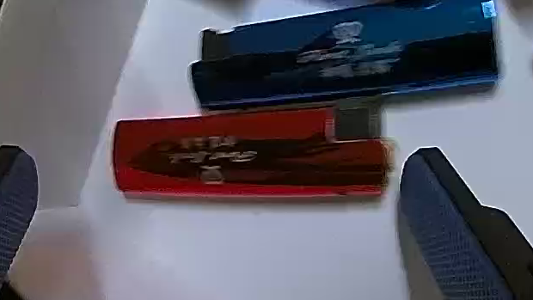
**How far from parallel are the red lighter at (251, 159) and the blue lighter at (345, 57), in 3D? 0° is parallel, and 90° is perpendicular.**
3 deg

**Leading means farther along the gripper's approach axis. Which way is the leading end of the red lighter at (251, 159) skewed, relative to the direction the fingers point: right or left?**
left

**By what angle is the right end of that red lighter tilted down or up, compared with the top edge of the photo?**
1 deg down

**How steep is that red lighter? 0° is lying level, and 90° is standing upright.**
2 deg

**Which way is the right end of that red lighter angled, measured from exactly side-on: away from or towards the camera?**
towards the camera

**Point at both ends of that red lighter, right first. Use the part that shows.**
(391, 158) and (111, 153)

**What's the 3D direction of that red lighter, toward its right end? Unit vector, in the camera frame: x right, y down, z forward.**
[0.92, 0.01, -0.38]

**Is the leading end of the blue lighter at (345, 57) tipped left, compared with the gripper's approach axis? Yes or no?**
yes

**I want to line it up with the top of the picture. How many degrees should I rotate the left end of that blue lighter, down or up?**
turn it 8 deg up

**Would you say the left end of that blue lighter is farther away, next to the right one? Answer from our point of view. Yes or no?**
yes

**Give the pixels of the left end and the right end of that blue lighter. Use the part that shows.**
(190, 76) and (500, 33)

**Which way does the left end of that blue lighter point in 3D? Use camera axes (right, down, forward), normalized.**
[-0.92, 0.05, 0.40]

